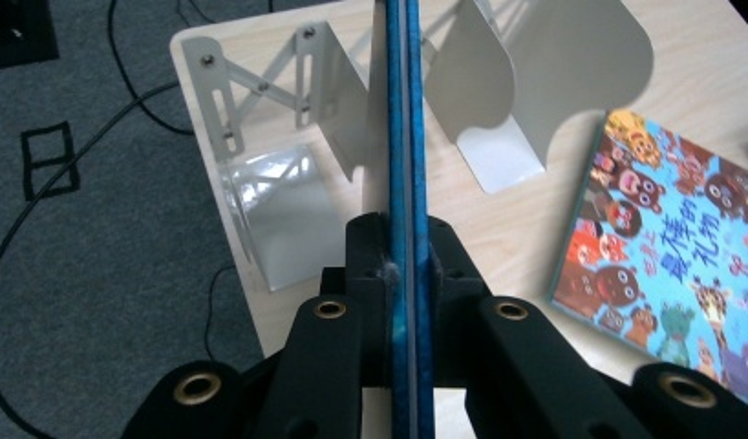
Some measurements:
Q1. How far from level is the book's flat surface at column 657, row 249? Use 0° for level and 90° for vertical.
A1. 2 degrees.

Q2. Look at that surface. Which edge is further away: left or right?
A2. Right.

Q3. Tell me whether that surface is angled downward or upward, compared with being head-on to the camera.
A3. Up.

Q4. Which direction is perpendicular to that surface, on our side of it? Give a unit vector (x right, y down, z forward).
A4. x=0.16, y=-0.35, z=-0.92

